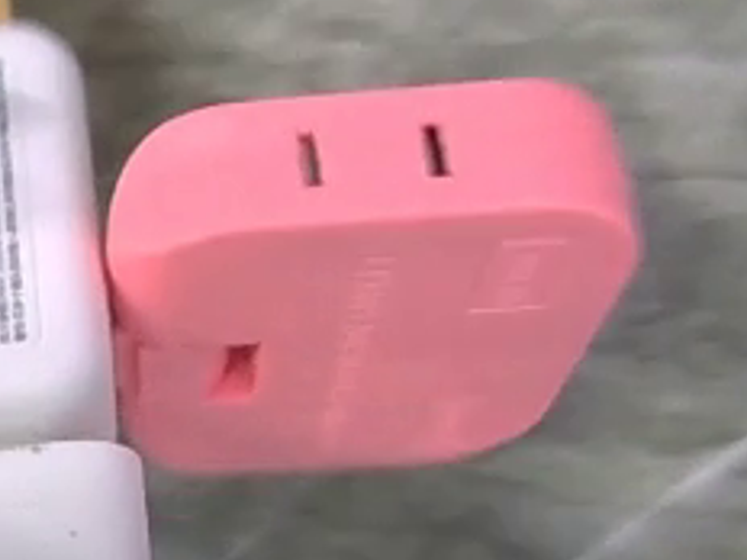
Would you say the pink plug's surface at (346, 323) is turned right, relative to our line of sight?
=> Yes
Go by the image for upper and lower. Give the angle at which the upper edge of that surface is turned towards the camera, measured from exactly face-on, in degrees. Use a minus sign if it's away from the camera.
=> 56
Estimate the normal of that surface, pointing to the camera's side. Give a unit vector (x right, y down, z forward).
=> (0.11, 0.81, -0.58)
